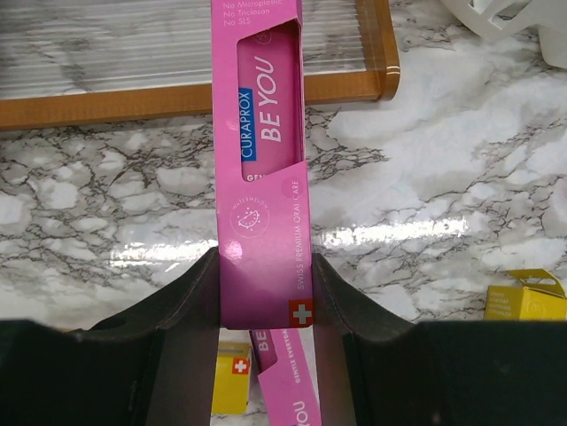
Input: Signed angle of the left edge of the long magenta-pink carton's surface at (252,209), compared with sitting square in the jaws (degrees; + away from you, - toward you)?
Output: 0
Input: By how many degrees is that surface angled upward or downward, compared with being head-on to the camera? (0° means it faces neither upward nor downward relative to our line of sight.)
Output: Up by 7°.
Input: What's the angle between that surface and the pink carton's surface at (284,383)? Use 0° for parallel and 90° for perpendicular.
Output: 4°.
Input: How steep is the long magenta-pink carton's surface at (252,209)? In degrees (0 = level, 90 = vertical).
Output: 4°.
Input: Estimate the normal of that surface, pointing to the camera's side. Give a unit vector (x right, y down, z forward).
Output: [-0.01, -0.12, -0.99]
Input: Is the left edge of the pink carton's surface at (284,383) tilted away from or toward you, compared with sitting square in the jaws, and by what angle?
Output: Toward by 4°.
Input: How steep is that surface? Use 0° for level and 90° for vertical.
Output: 0°.
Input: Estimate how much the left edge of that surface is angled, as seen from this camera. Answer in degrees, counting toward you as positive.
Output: 4
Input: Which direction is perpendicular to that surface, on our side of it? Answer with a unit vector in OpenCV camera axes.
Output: [0.06, -0.16, -0.99]
